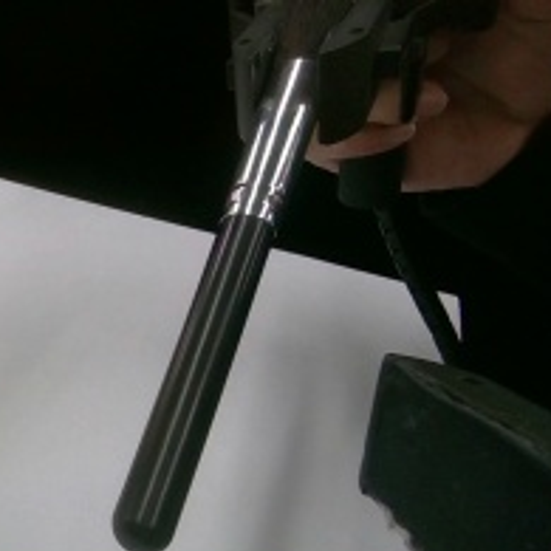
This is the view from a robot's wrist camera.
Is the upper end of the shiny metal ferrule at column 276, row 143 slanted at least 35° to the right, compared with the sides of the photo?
No.
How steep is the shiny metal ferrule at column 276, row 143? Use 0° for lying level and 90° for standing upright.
41°.
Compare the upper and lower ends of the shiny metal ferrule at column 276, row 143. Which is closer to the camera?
Lower.
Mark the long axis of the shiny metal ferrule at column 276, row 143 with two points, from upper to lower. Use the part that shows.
column 306, row 59 and column 249, row 219
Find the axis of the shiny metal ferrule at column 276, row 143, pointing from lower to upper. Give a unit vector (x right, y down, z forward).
(0.26, -0.87, 0.43)
